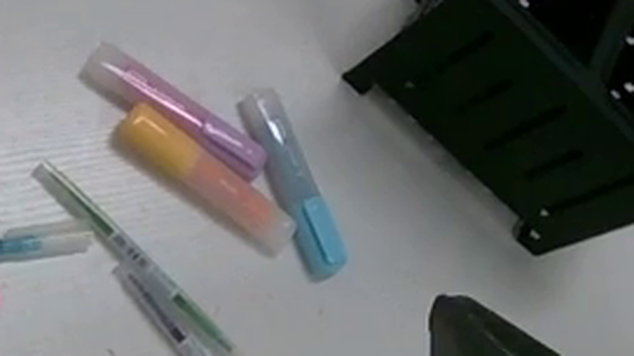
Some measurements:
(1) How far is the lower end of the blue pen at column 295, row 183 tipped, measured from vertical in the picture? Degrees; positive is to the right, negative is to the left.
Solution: 23
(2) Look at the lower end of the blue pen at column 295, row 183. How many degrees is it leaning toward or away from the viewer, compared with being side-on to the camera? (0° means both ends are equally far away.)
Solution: 12° toward.
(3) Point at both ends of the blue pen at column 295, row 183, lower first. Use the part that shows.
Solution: column 333, row 275 and column 256, row 91
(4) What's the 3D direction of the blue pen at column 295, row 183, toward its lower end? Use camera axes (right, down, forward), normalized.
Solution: (0.38, 0.90, -0.20)
